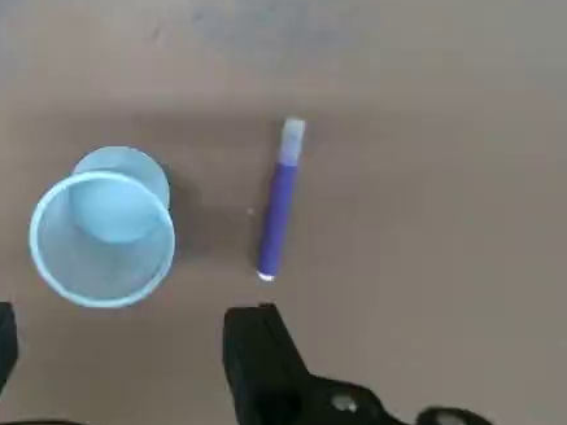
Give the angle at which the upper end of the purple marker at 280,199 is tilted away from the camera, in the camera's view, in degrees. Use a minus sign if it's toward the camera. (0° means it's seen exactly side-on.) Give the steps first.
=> Ends: upper 297,119; lower 264,280
Axis, lower to upper (right, down, forward): x=0.20, y=-0.95, z=-0.25
Result: -14
